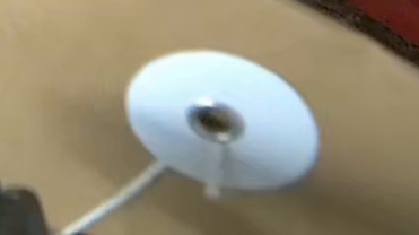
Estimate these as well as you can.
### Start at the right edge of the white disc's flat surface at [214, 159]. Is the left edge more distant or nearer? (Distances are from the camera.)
more distant

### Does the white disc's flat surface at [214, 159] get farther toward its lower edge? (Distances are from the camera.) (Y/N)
Y

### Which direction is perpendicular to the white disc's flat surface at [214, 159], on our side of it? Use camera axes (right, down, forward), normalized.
(-0.33, 0.71, -0.63)

